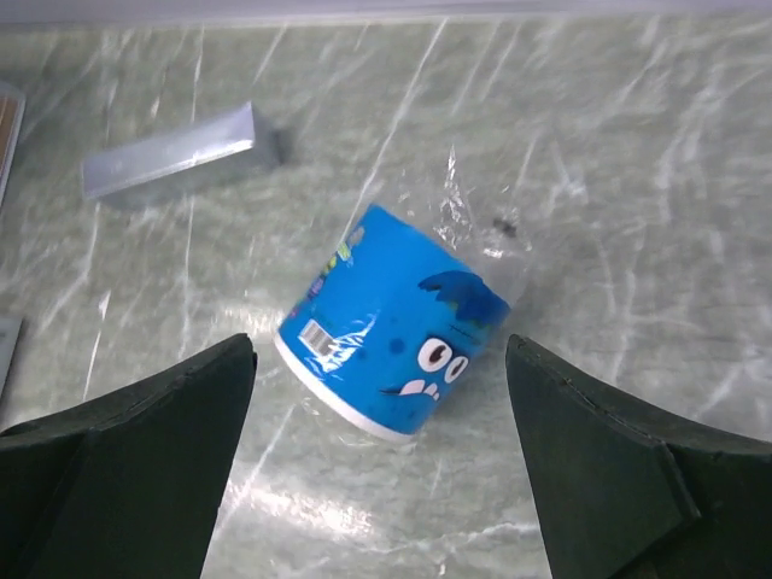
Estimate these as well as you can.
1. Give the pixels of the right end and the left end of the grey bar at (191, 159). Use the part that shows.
(287, 126) and (84, 197)
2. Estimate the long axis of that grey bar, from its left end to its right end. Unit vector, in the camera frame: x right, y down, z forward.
[0.95, -0.24, -0.23]
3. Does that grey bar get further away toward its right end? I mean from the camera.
No
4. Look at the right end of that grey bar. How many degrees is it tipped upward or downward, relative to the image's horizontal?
19° upward
